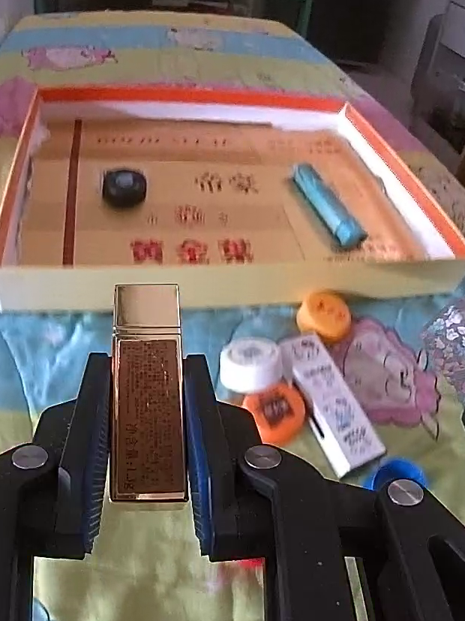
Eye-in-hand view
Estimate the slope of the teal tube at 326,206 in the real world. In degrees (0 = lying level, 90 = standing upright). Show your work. Ends: upper 294,166; lower 356,247
Axis, lower to upper (right, down, forward): (-0.37, -0.78, 0.50)
Up: (0.18, -0.65, -0.74)
Result: 4°
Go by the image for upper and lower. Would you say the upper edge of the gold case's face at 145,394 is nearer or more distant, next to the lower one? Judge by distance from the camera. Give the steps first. Normal (right, down, forward): (0.19, -0.42, -0.89)
Result: More distant
